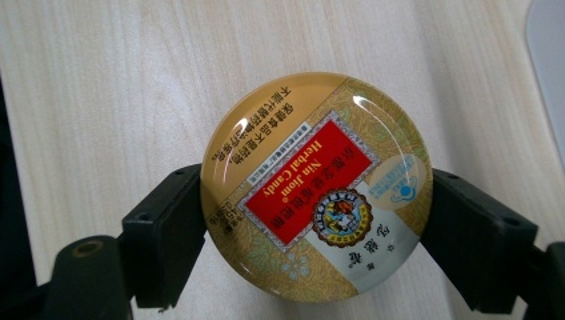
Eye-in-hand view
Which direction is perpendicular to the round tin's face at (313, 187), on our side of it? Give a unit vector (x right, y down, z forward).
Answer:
x=-0.02, y=0.05, z=-1.00
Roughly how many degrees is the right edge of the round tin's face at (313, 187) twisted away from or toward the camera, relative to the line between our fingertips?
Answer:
Toward by 2 deg
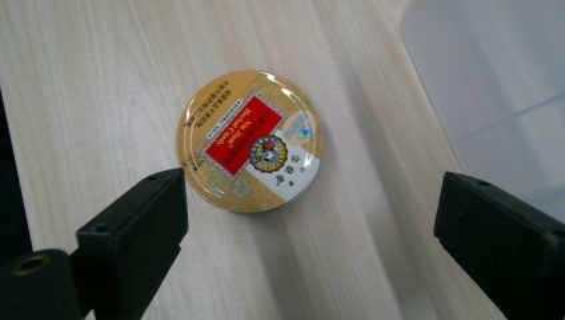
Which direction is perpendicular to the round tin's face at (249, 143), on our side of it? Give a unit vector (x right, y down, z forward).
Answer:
x=0.02, y=-0.18, z=-0.98
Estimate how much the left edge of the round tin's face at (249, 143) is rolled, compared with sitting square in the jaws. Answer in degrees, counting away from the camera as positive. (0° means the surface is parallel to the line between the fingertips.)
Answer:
-1
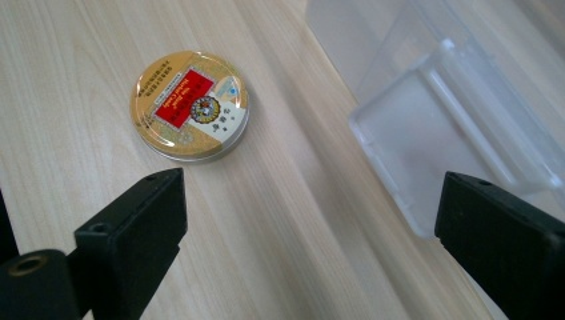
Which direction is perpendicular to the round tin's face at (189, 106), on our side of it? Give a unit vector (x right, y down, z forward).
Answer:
x=0.07, y=-0.28, z=-0.96
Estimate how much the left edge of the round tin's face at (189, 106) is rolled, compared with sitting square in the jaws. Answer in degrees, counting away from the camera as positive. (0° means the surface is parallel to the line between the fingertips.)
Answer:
-4
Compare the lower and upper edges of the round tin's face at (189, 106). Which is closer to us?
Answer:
Lower
